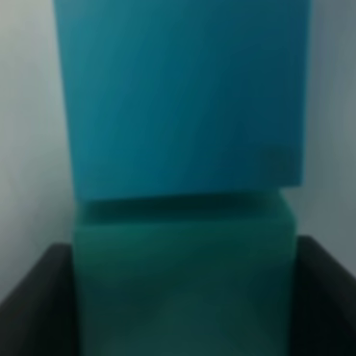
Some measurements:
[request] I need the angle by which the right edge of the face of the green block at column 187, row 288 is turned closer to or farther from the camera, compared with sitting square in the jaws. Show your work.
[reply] Normal (right, down, forward): x=0.07, y=0.36, z=-0.93
Line between the fingertips: x=1.00, y=-0.01, z=0.05
Result: 2 deg farther from the camera
